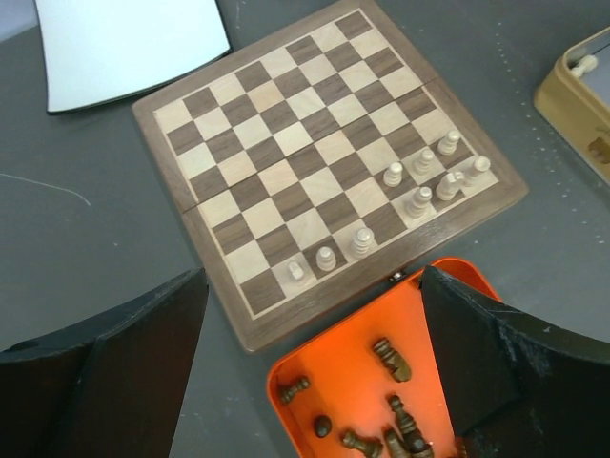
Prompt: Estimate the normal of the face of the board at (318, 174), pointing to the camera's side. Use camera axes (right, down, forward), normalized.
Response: [-0.09, -0.30, -0.95]

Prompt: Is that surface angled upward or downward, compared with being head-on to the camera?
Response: Up

